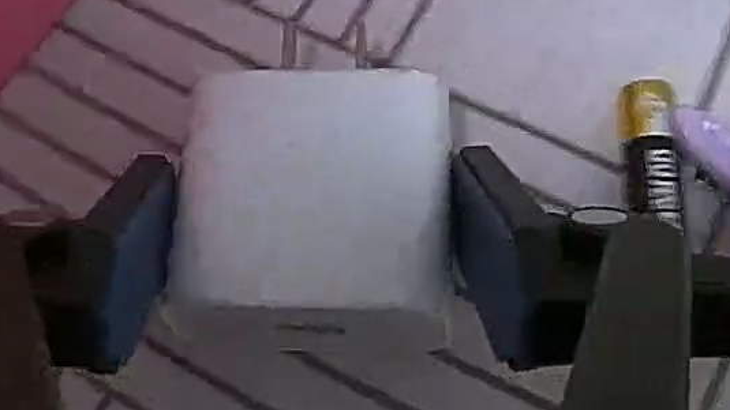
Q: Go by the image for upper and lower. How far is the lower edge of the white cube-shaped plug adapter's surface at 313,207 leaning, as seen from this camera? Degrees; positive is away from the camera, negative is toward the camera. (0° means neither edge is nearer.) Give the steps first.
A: Normal (right, down, forward): [-0.02, -0.35, -0.94]
Result: -20
